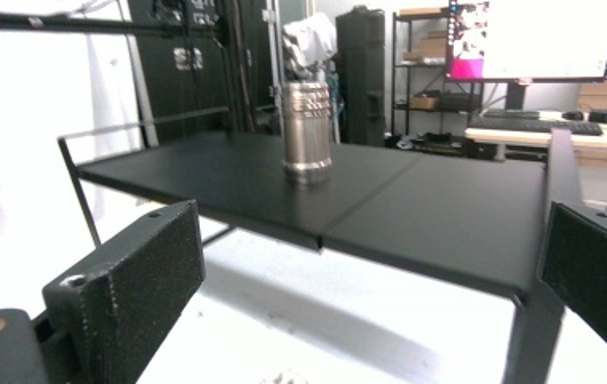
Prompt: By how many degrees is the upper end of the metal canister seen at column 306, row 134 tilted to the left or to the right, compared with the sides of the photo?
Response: 0°

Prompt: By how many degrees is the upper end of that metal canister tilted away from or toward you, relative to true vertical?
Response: 0°

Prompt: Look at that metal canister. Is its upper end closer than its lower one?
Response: yes

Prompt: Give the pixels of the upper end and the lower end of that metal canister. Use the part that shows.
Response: column 307, row 82 and column 306, row 184

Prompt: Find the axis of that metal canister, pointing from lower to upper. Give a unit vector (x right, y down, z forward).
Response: (0.00, -0.94, -0.35)

